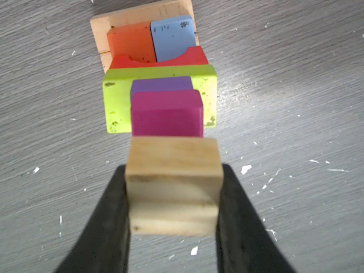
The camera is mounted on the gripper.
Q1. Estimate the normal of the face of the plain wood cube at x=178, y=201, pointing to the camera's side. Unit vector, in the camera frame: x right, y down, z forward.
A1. [0.02, 0.62, -0.78]

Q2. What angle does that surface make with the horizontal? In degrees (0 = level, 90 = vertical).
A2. 4 degrees

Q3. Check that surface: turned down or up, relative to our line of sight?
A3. Down

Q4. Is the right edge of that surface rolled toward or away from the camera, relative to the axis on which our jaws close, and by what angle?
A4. 2 degrees toward the camera

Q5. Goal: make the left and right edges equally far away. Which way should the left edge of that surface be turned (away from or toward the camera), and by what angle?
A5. Turn it 1 degree away from the camera

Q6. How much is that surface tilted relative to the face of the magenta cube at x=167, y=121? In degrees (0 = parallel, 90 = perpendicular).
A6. 10 degrees

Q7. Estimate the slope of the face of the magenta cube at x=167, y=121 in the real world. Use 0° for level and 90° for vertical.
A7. 8 degrees

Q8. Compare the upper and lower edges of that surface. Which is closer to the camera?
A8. The upper edge

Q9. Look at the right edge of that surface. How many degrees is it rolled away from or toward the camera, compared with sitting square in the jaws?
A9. 2 degrees toward the camera

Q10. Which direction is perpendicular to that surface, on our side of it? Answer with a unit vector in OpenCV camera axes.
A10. [0.03, 0.48, -0.88]

